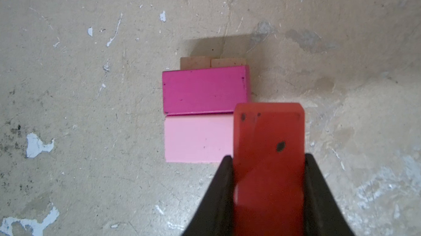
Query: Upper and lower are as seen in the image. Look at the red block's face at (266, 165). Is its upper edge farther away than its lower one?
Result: no
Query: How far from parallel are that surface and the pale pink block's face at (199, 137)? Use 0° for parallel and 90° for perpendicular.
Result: 13 degrees
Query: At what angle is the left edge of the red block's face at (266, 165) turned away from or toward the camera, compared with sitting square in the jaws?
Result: 4 degrees toward
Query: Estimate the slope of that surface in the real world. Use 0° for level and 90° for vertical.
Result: 14 degrees
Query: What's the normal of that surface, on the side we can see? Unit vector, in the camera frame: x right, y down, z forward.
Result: x=-0.17, y=0.11, z=-0.98
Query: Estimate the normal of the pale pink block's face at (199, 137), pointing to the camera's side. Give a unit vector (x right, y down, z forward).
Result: x=-0.35, y=0.23, z=-0.91
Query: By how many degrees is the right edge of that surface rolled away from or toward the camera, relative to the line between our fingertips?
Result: 7 degrees toward
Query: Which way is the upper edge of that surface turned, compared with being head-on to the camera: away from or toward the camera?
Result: toward
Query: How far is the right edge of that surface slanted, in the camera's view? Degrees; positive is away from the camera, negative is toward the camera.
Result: -24
